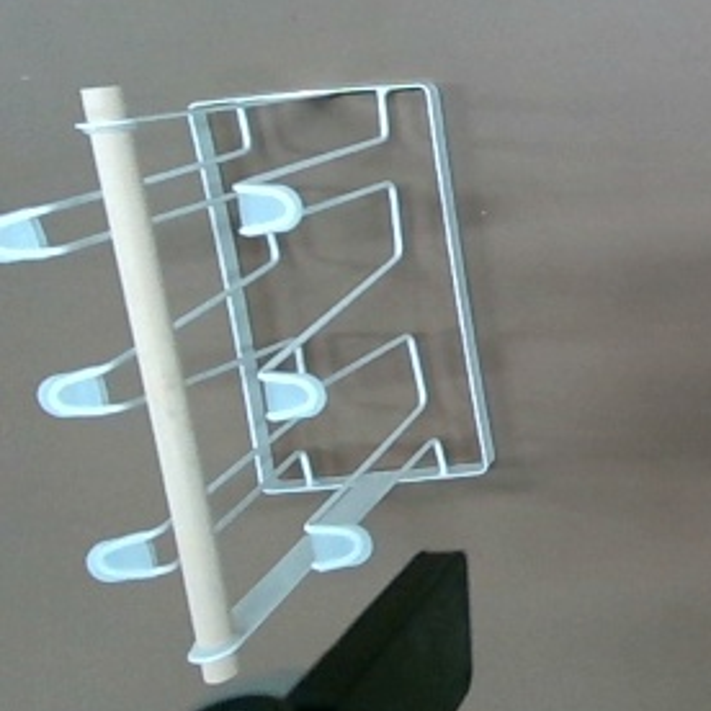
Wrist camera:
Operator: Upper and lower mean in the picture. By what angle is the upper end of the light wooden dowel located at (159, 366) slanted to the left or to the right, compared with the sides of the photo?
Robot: 12° left
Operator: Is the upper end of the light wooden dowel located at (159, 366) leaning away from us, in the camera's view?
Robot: no
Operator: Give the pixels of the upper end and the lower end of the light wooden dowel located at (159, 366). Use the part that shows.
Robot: (101, 87) and (218, 647)
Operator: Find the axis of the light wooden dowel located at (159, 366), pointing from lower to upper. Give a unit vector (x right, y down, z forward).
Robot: (-0.17, -0.94, -0.31)
